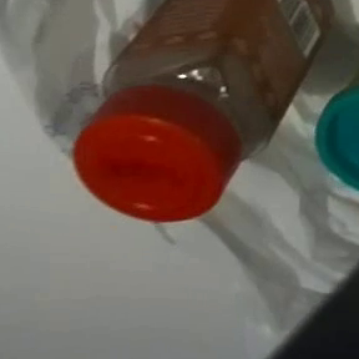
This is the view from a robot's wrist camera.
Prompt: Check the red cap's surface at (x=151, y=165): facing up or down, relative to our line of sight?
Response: Down.

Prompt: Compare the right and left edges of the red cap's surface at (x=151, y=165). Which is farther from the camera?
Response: Left.

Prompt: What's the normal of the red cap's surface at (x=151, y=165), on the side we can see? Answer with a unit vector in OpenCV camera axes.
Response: [-0.34, 0.65, -0.68]

